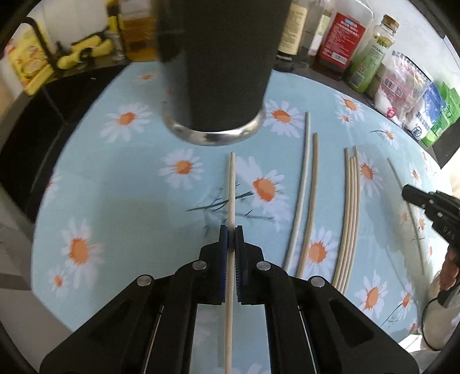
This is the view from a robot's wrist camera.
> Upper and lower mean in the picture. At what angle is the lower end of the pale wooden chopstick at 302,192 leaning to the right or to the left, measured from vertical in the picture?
8 degrees to the left
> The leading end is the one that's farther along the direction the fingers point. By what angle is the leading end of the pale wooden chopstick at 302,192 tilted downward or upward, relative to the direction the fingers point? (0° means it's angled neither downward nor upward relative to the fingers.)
51 degrees upward
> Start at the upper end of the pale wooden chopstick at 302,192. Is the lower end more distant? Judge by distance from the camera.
nope
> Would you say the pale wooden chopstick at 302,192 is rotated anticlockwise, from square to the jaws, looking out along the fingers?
nope
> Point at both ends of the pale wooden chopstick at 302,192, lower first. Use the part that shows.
285,271 and 308,112
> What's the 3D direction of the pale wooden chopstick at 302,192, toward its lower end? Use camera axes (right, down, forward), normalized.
x=-0.30, y=0.88, z=-0.38
